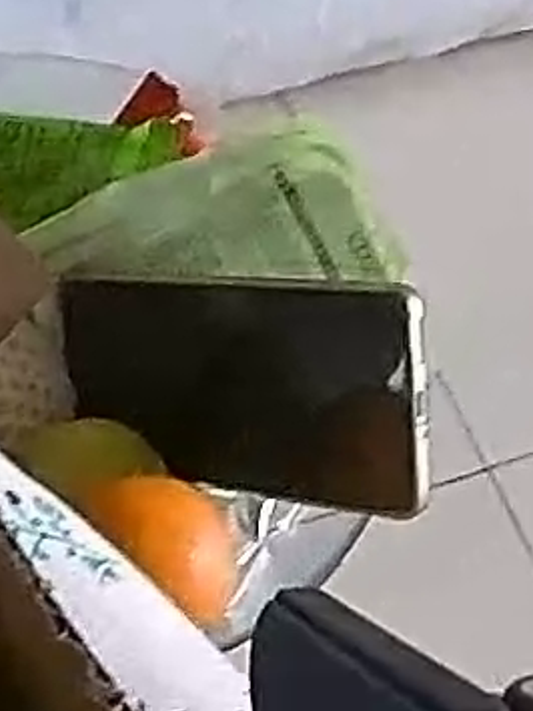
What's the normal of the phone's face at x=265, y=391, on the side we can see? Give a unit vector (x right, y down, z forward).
[-0.59, 0.14, -0.80]
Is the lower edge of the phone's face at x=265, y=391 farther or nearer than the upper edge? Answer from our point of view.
Farther
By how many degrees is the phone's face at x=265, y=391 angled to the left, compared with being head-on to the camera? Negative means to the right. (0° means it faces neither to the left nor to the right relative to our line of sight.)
37
